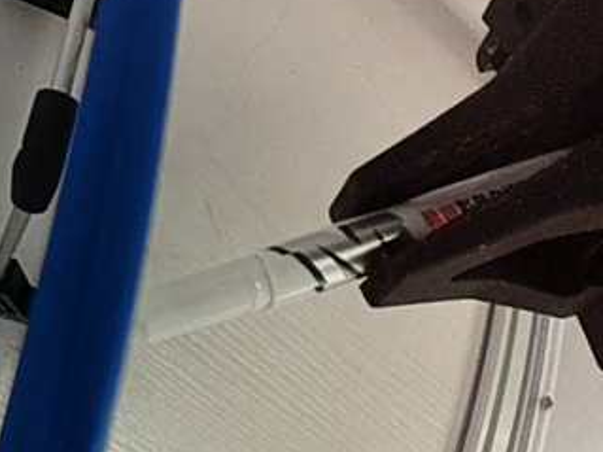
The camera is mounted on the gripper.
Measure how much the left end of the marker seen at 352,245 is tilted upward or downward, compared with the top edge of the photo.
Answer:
23° down
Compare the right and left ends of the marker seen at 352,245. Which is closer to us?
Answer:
Left
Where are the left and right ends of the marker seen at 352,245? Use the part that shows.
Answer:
138,327 and 563,150
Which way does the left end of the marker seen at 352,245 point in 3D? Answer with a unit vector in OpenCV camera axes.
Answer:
x=-0.87, y=0.32, z=-0.38
